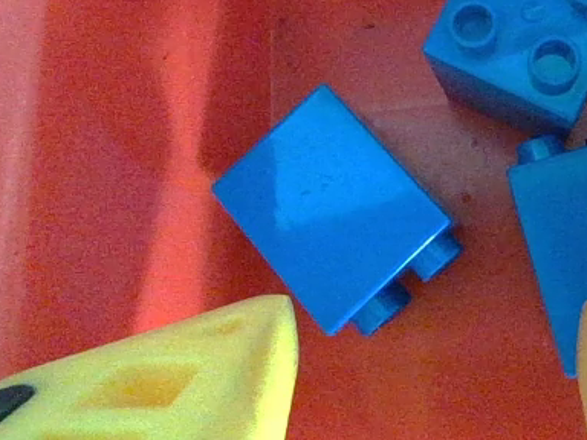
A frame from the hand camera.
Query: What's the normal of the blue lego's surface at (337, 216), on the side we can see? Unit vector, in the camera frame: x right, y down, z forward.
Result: (-0.34, -0.03, -0.94)
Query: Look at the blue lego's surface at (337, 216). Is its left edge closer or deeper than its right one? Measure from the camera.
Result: deeper
